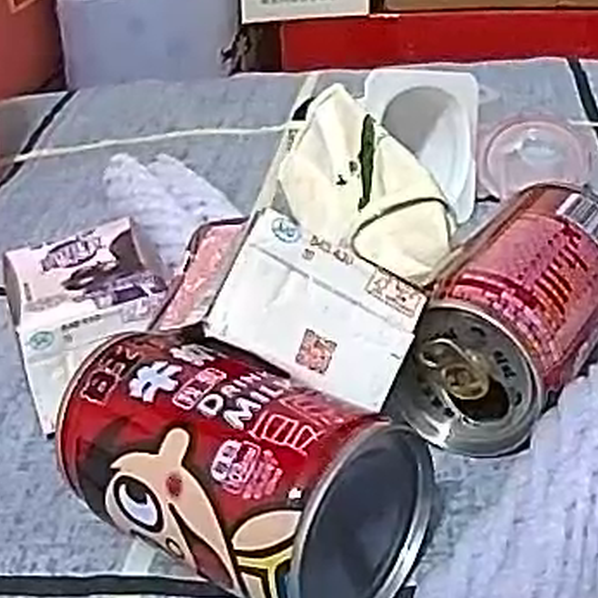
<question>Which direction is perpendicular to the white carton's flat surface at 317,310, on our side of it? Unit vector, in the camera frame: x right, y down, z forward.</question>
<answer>[0.38, -0.05, -0.92]</answer>
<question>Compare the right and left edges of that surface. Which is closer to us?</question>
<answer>left</answer>
